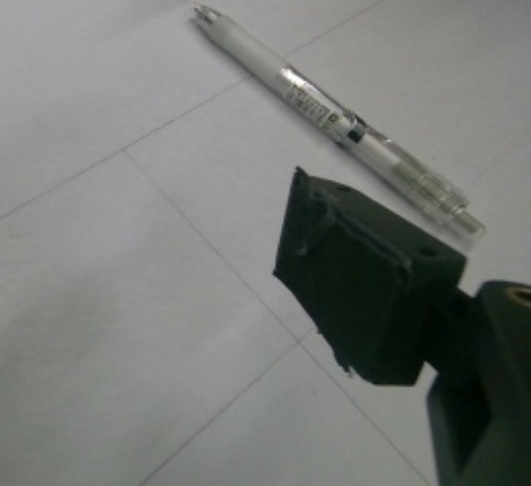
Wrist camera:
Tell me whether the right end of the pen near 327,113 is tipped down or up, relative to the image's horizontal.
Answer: Down.
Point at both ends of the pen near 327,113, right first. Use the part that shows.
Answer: 482,232 and 192,9
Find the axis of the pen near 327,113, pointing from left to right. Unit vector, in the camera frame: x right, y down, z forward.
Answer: x=0.72, y=0.70, z=-0.01
